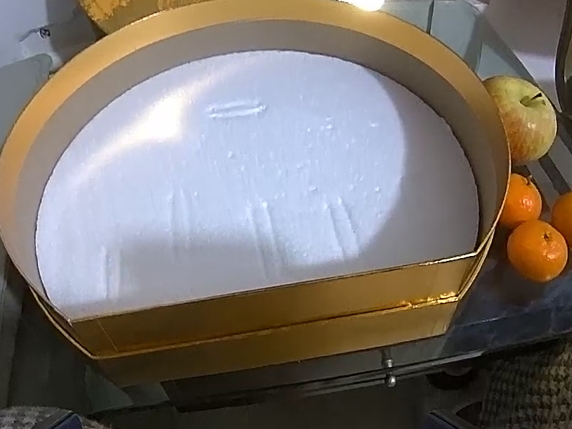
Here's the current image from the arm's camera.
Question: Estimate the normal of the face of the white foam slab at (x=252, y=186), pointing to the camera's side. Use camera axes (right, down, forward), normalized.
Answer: (-0.04, -0.62, -0.78)

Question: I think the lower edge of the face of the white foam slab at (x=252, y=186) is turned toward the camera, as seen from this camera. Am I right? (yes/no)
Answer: yes

